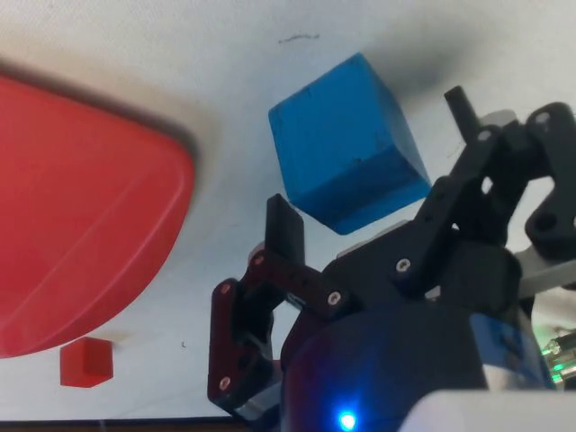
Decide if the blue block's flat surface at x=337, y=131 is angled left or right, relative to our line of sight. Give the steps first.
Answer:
Normal (right, down, forward): x=-0.54, y=-0.29, z=-0.79
Result: left
